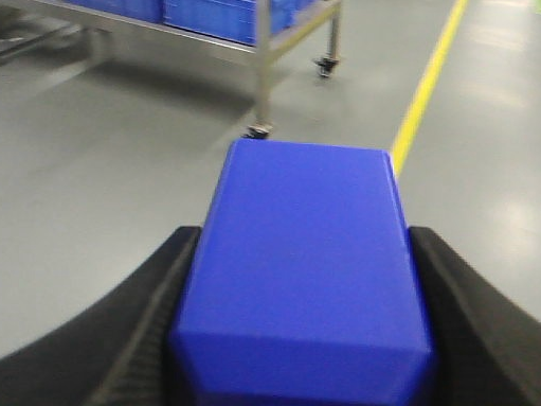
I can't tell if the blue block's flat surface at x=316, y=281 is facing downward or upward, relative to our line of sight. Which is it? up
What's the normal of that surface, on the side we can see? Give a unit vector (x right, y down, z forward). (-0.02, -0.87, -0.49)
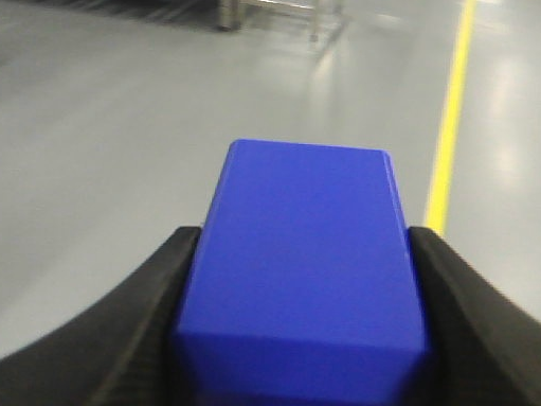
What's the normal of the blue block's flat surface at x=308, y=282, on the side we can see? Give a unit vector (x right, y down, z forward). (0.04, -0.82, -0.57)
